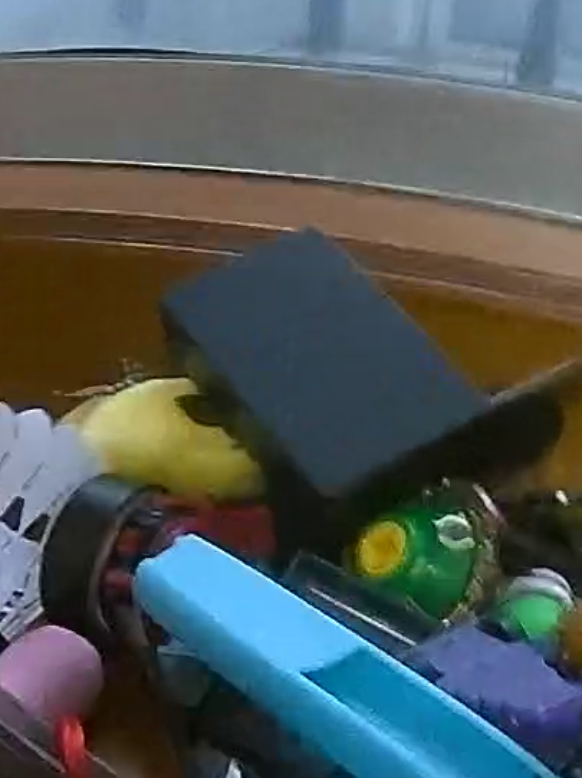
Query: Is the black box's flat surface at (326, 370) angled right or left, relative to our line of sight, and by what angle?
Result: 0°
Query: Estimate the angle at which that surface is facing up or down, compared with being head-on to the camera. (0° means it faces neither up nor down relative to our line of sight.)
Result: 38° up
